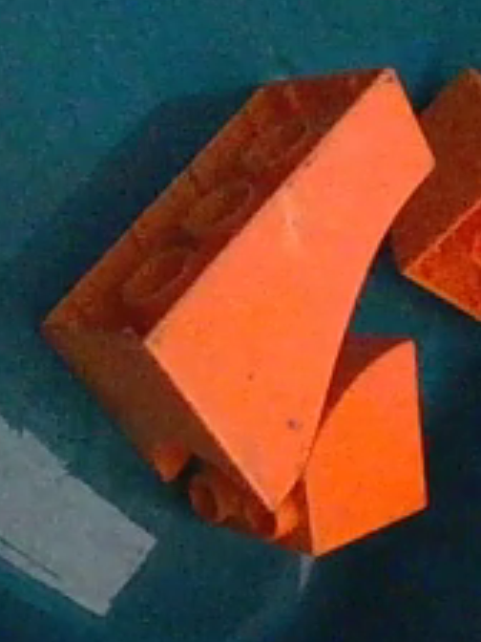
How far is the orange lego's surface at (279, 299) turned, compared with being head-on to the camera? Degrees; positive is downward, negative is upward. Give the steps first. Normal (right, down, forward): (0.63, 0.07, -0.77)
Result: 4
